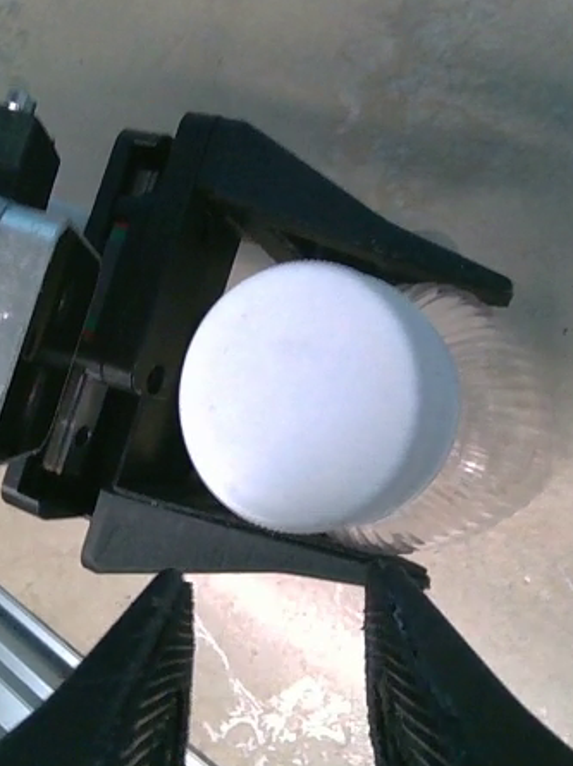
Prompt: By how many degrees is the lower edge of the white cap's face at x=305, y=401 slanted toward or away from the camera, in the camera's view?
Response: 4 degrees toward

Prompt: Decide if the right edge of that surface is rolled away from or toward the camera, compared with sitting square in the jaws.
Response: Toward

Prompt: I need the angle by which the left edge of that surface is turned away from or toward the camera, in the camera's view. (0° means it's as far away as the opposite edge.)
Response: 17 degrees away

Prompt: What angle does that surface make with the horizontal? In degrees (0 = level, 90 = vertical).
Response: 5 degrees

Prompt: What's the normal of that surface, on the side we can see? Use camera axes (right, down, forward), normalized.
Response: x=-0.31, y=-0.10, z=-0.94

